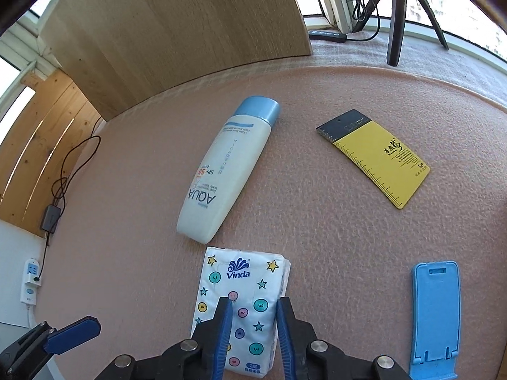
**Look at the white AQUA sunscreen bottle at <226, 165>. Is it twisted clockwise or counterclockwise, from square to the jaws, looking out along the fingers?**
CW

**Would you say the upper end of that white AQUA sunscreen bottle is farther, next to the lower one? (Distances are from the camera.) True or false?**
true

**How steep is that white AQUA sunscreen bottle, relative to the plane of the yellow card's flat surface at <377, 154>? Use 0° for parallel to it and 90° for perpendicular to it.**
3 deg

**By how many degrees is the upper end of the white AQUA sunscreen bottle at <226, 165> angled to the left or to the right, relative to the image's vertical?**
28 deg right

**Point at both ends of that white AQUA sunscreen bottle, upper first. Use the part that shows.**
<266, 96> and <191, 238>

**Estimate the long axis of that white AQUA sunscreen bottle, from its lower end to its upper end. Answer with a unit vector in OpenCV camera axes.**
[0.40, -0.87, 0.29]

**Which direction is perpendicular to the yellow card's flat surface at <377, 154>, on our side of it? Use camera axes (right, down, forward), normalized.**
[-0.37, -0.49, -0.79]

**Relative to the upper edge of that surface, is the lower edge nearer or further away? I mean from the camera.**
nearer

